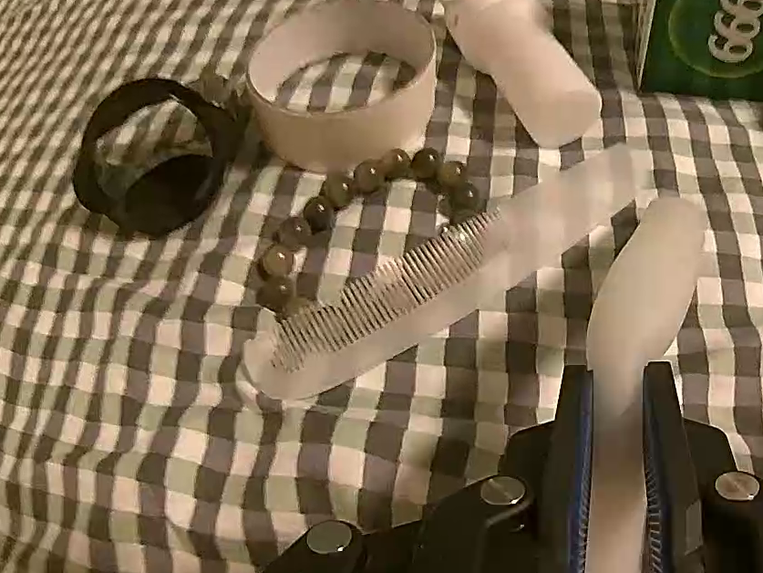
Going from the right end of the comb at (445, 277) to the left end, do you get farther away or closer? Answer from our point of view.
Closer.

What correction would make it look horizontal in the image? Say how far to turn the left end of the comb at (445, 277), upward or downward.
Turn it upward by 31°.

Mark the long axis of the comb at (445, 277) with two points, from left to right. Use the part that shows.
(257, 393) and (637, 164)

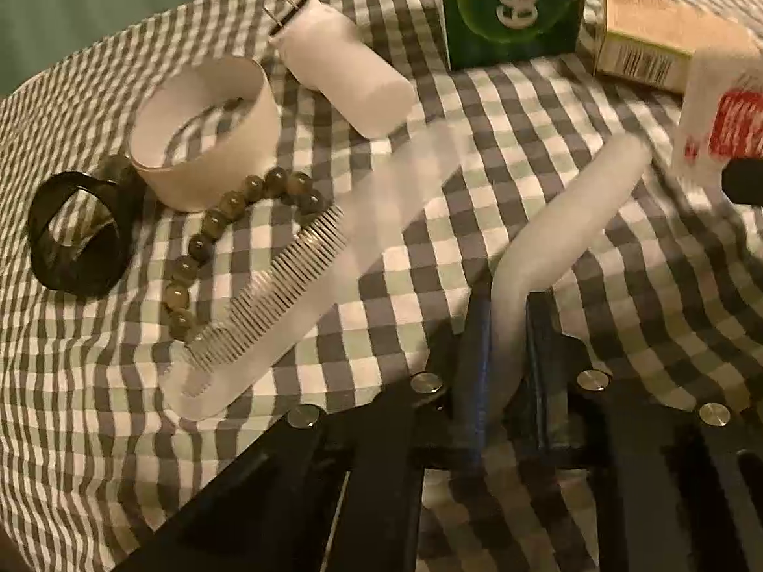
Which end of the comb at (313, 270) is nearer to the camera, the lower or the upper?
The lower end.

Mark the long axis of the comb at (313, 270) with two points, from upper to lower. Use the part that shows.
(461, 130) and (180, 417)

